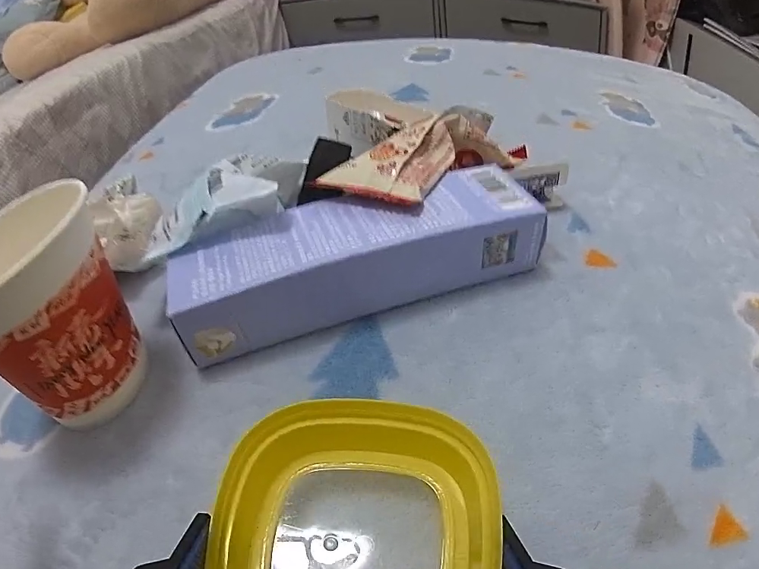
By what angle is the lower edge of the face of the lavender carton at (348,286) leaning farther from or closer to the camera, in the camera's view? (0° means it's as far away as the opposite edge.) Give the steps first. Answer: Normal (right, down, forward): (0.32, 0.57, -0.76)
Result: Farther by 36°
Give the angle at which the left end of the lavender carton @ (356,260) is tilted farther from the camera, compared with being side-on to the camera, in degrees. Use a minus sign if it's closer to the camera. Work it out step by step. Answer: Ends: left (169,322); right (547,215)
Axis, right to left (right, down, forward): (-0.94, 0.28, -0.19)
Result: -11
